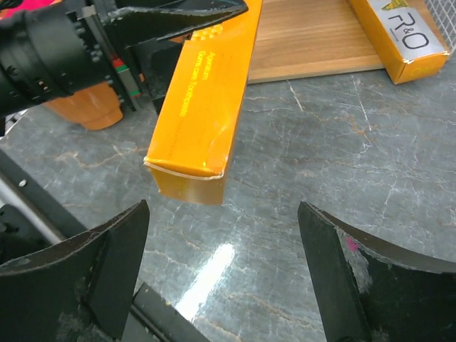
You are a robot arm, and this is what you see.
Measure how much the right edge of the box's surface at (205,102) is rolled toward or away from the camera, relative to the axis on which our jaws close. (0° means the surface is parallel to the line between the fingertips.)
toward the camera by 2°
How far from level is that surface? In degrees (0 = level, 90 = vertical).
8°
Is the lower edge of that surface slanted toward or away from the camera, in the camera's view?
toward the camera
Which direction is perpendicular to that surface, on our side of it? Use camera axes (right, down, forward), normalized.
x=-0.03, y=-0.39, z=-0.92
